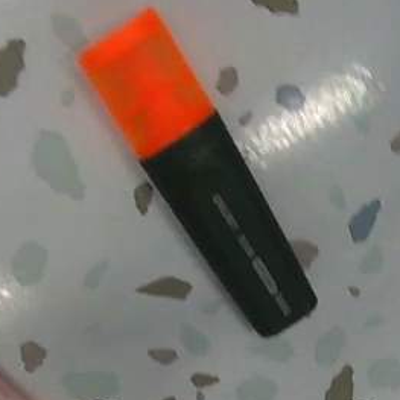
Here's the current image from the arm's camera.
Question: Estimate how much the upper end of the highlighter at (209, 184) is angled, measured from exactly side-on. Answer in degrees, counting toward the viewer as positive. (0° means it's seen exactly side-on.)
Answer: 15

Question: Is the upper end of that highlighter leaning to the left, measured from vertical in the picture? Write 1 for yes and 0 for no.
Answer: 1

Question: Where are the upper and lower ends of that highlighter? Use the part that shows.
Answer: (117, 27) and (291, 324)

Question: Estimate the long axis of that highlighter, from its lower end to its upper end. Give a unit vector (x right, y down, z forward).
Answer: (-0.51, -0.83, -0.25)

